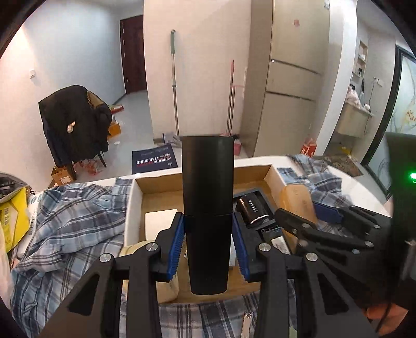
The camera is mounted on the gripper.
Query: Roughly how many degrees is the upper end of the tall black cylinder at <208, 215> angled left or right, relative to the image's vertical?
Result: Right by 1°
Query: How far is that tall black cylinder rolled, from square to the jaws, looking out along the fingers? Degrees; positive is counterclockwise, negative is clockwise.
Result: 0
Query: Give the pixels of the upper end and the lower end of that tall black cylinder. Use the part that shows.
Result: <209, 135> and <207, 295>
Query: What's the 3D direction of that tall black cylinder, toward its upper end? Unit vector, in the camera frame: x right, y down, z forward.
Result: [0.01, -1.00, -0.02]
